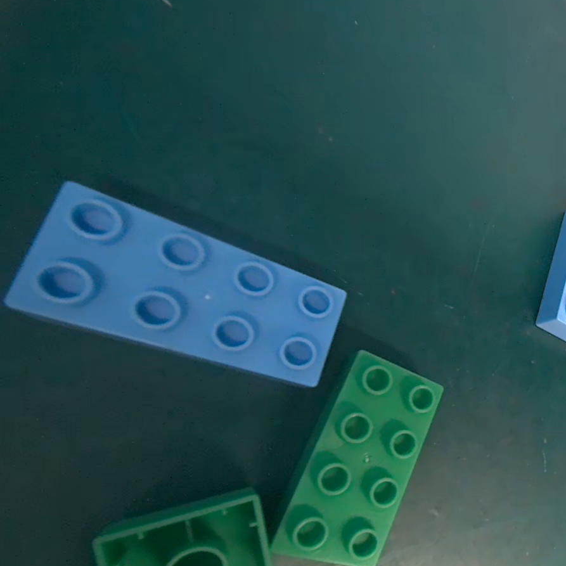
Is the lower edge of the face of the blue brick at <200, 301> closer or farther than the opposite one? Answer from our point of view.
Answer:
closer
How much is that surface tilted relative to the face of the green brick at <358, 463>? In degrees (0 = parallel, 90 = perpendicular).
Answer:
2°
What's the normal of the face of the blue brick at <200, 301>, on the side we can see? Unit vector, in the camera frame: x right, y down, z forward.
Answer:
(0.11, -0.18, -0.98)
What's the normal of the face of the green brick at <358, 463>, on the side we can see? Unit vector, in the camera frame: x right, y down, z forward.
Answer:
(0.07, -0.18, -0.98)
